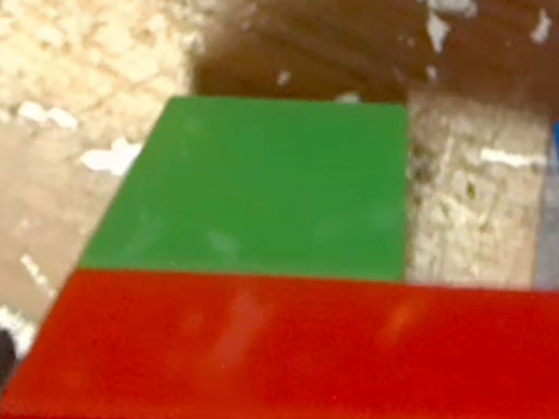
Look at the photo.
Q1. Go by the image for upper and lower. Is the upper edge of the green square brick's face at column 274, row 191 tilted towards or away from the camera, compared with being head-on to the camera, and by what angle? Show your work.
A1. Normal (right, down, forward): x=0.04, y=-0.87, z=-0.50
Result: away by 61 degrees

